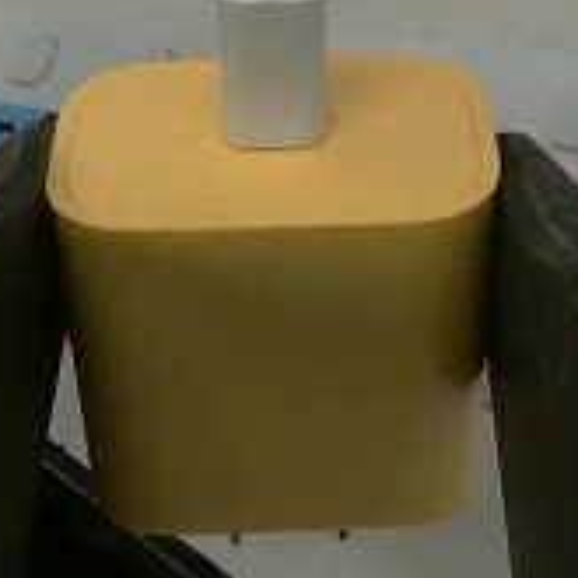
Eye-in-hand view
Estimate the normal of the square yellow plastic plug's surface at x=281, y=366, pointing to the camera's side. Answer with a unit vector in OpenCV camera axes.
(-0.02, 0.67, -0.75)
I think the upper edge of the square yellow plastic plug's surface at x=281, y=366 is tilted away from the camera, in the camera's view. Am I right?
No.
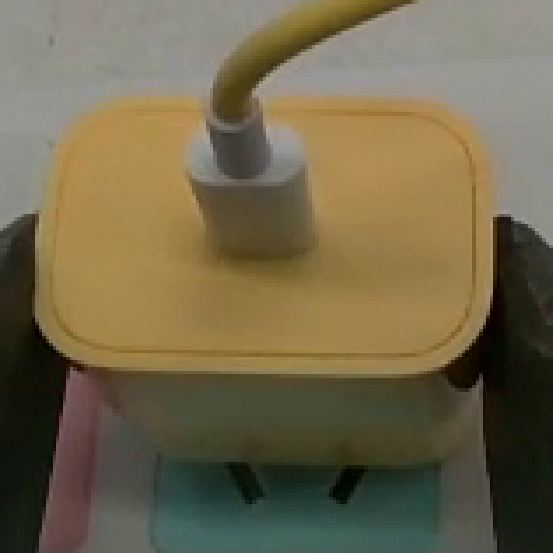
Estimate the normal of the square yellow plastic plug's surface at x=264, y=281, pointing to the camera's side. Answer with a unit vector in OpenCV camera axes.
(-0.08, -0.40, -0.91)
